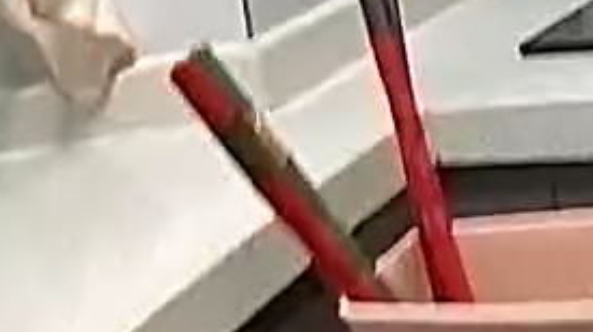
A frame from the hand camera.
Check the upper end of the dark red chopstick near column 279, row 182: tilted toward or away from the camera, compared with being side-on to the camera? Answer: Toward the camera.
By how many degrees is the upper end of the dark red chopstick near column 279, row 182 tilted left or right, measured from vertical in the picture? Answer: Left by 37 deg.
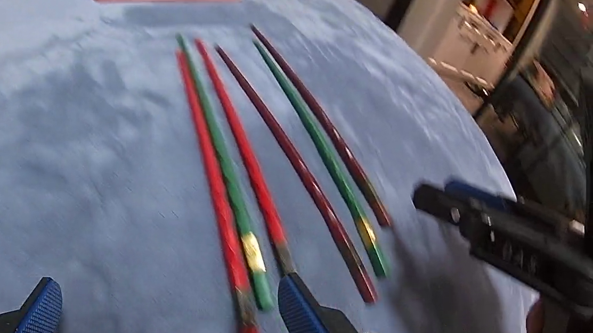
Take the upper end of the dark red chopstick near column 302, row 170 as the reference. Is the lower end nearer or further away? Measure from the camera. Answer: Nearer.
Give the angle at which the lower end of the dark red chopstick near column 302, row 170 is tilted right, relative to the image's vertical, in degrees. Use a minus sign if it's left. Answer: 31
